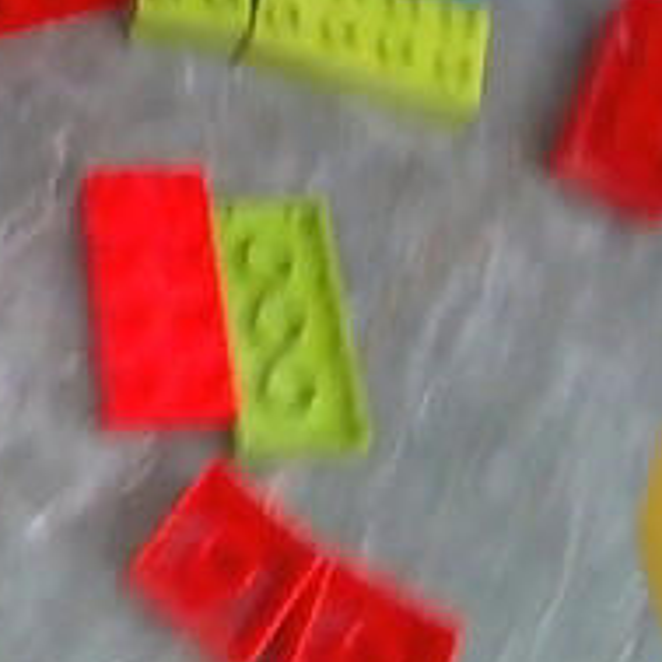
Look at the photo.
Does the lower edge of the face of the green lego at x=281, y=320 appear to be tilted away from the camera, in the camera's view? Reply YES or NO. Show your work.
Normal (right, down, forward): [0.32, -0.26, -0.91]
Result: NO
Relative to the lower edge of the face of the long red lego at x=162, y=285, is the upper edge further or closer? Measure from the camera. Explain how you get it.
Normal (right, down, forward): [0.32, -0.27, -0.91]
Result: further
